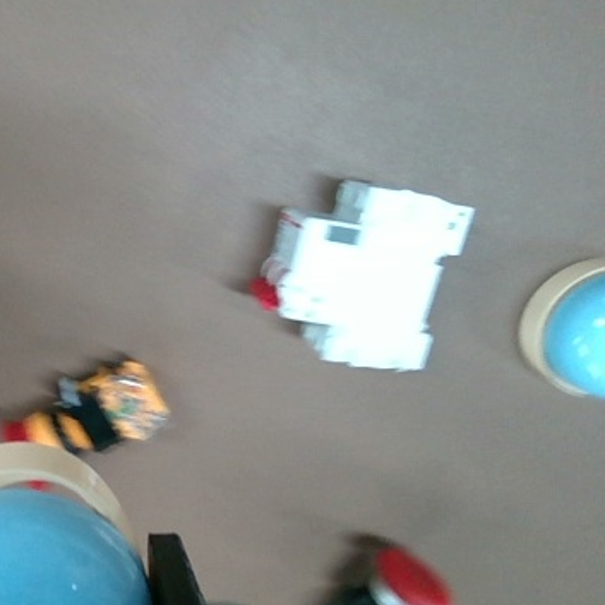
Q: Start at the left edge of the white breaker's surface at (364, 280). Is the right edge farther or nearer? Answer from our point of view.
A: farther
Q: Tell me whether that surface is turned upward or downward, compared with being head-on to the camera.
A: down
